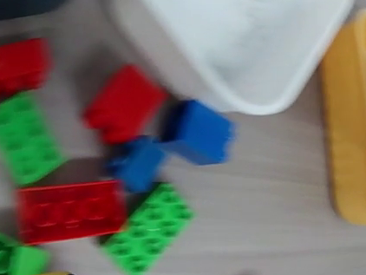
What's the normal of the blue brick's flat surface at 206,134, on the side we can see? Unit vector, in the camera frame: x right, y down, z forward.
x=0.54, y=-0.11, z=-0.83
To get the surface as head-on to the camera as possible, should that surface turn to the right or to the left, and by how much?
turn it to the left by 37 deg
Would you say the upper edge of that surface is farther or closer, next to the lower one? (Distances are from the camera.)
farther
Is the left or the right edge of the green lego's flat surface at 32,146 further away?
the right edge
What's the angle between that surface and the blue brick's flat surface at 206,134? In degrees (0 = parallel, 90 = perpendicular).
2 deg
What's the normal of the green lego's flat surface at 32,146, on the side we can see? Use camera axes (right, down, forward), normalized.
x=0.53, y=-0.14, z=-0.84
